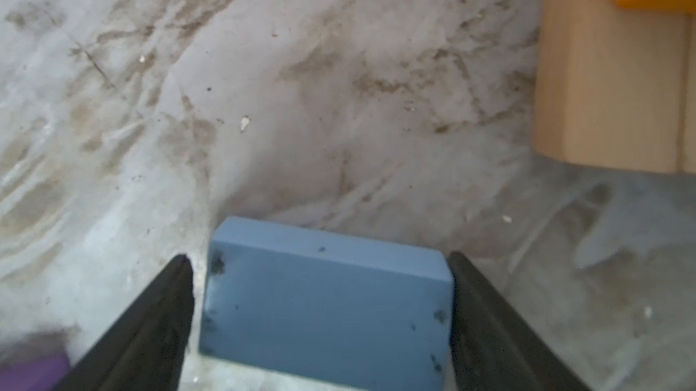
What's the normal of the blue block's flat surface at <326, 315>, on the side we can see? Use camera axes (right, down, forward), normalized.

(-0.02, 0.24, -0.97)

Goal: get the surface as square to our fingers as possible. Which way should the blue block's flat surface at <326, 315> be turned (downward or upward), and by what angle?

turn it down by 31 degrees

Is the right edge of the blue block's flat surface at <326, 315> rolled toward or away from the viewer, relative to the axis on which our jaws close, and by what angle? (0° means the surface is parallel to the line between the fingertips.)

toward by 6 degrees

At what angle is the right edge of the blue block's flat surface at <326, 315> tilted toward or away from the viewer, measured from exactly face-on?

toward by 5 degrees

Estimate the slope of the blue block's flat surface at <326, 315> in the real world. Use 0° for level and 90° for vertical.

3 degrees

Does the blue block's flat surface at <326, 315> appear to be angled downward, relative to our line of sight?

yes

